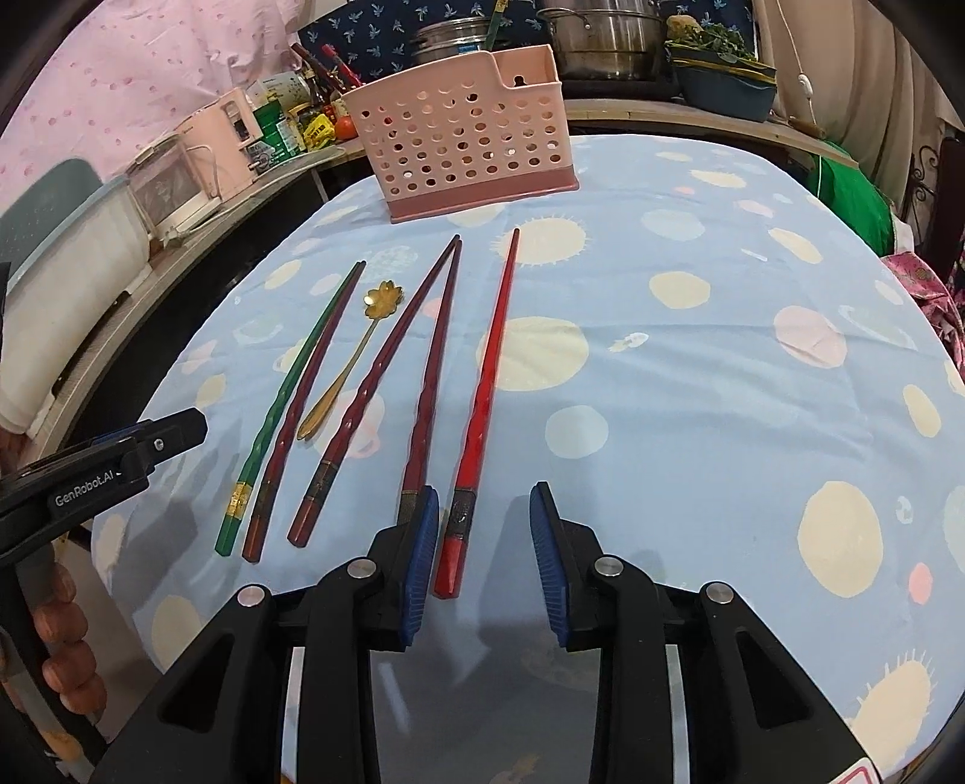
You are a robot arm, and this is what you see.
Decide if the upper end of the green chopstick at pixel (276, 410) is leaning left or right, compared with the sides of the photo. Right.
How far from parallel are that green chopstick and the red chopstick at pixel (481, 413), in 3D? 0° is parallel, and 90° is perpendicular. 4 degrees.
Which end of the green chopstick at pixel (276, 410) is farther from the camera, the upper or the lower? The upper end.
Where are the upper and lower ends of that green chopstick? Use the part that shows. (351, 274) and (221, 555)
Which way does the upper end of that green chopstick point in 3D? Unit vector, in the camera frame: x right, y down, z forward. (0.09, -0.76, 0.64)
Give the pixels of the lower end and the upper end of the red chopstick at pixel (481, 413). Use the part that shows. (445, 599) and (517, 227)
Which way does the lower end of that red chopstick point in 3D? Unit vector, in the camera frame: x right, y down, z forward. (-0.15, 0.76, -0.63)
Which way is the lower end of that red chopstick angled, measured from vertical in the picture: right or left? Left.
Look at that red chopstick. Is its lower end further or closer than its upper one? Closer.
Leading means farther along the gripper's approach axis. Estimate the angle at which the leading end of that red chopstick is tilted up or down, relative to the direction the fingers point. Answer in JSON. {"direction": "up", "degrees": 38}
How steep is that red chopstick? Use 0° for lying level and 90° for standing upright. 1 degree.
